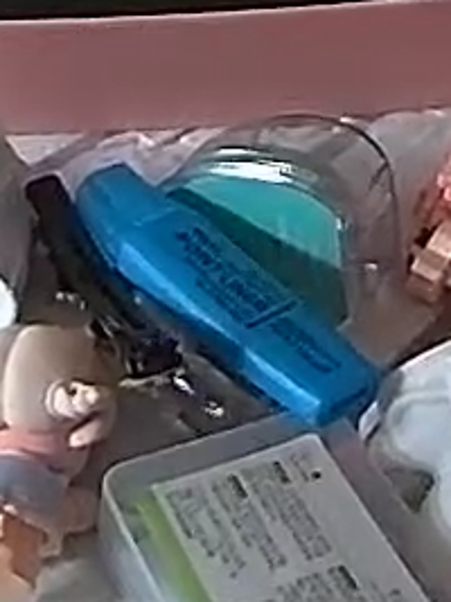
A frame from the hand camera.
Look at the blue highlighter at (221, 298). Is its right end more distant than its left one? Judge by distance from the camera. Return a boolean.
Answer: False
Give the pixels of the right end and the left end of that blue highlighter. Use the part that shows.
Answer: (361, 415) and (84, 177)
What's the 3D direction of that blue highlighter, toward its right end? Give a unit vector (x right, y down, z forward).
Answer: (0.62, 0.57, -0.53)
